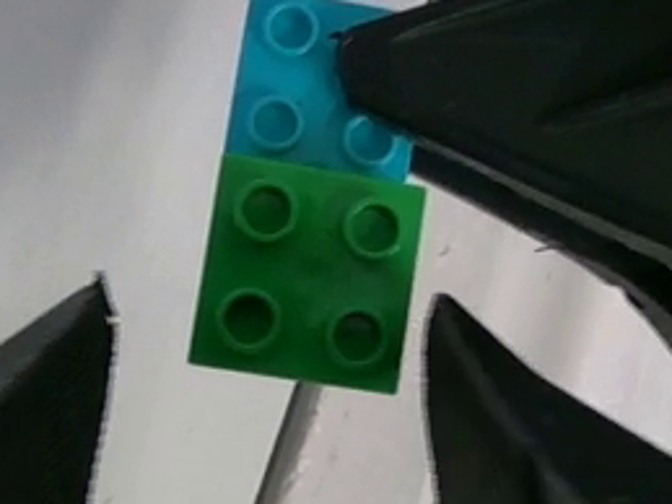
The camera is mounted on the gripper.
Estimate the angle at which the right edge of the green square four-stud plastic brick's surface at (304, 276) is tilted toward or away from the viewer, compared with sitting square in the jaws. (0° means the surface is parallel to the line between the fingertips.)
3 degrees away from the viewer.

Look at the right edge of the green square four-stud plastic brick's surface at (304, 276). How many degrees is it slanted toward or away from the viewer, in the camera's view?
2 degrees away from the viewer.

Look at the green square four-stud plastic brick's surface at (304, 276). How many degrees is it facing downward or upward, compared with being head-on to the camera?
1 degree upward.

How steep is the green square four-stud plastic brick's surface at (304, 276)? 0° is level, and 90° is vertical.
51 degrees.

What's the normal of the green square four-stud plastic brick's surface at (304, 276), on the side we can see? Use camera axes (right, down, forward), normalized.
(0.07, -0.05, -1.00)

